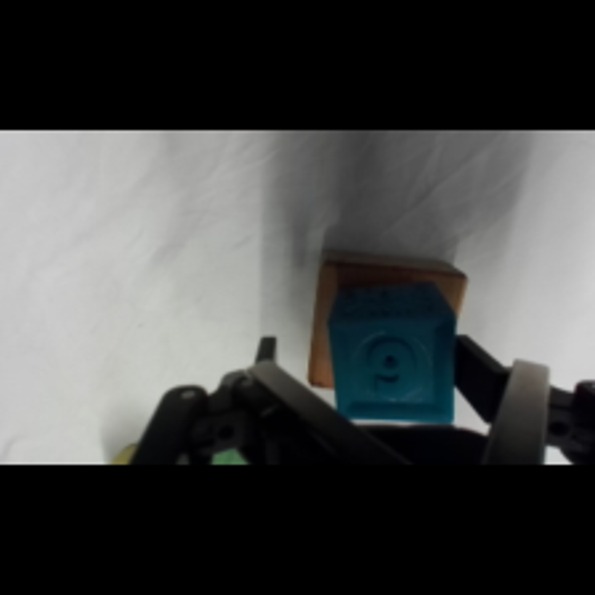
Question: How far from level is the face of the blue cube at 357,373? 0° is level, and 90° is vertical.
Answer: 7 degrees

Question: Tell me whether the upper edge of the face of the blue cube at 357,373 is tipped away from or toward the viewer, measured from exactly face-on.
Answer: toward

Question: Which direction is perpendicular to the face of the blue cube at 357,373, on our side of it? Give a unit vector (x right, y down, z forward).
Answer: (-0.11, 0.18, -0.98)

